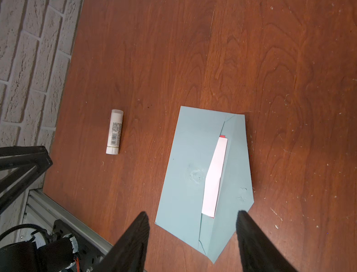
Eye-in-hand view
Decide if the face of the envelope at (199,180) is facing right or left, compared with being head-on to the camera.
Left.

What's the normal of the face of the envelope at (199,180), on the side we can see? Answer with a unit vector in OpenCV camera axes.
x=-0.52, y=-0.11, z=-0.85

